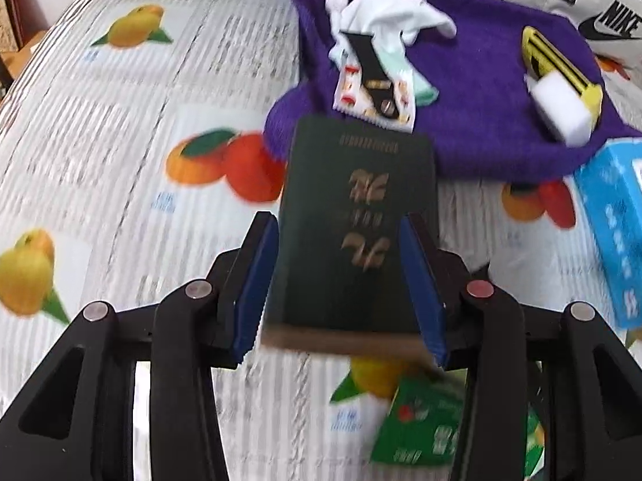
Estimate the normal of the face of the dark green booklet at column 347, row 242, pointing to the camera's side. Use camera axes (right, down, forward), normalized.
x=0.10, y=-0.30, z=-0.95

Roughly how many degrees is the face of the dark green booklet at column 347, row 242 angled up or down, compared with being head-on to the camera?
17° up.

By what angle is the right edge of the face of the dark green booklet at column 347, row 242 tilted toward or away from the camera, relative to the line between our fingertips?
8° away.

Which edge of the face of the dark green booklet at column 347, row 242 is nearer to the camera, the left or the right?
Left.

